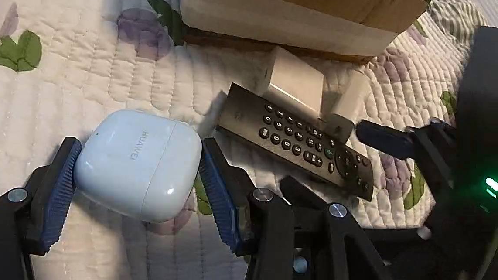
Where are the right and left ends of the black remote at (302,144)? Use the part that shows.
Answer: (377,189) and (223,99)
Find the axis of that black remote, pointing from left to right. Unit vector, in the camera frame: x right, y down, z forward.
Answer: x=0.84, y=0.47, z=0.28
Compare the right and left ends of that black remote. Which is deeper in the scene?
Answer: the right end
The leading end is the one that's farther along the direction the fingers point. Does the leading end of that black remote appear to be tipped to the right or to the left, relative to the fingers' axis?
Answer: to the left
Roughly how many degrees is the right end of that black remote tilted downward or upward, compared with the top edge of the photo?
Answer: 30 degrees downward
